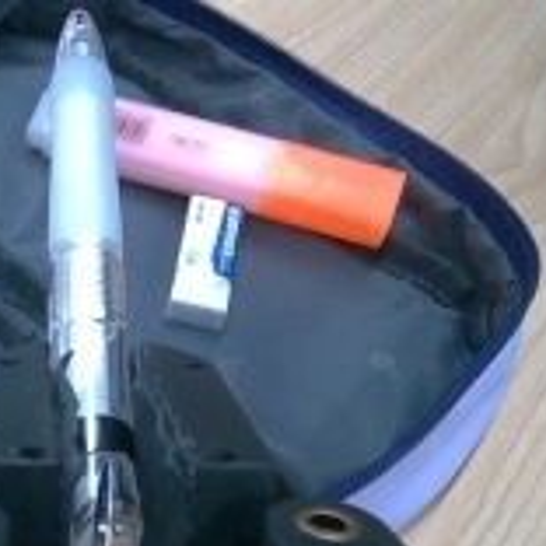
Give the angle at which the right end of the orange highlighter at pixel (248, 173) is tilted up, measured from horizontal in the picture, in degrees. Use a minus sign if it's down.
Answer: -15
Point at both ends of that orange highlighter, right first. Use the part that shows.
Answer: (396, 213) and (107, 137)
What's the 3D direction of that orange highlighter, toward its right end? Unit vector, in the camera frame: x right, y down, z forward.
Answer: [0.95, 0.30, 0.03]
